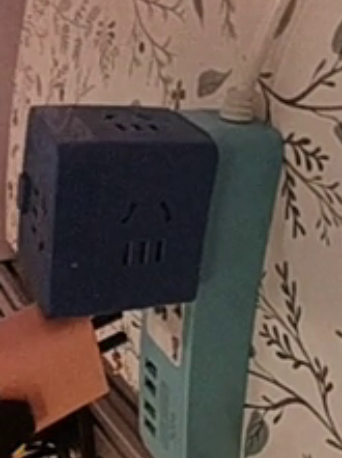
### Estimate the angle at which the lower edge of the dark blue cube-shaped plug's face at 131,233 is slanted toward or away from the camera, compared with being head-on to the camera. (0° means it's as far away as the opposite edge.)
Away from the camera by 26°

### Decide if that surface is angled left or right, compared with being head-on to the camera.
Right

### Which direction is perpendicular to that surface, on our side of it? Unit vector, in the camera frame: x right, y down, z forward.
x=0.41, y=0.40, z=-0.82

